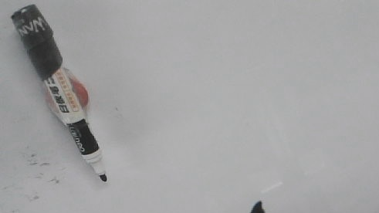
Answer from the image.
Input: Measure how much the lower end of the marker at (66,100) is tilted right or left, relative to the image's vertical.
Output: right by 25°
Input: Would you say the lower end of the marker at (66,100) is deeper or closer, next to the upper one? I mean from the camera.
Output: deeper
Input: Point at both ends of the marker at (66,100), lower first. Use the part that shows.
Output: (104,181) and (23,6)
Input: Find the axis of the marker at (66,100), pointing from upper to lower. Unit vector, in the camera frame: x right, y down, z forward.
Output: [0.24, 0.90, 0.36]
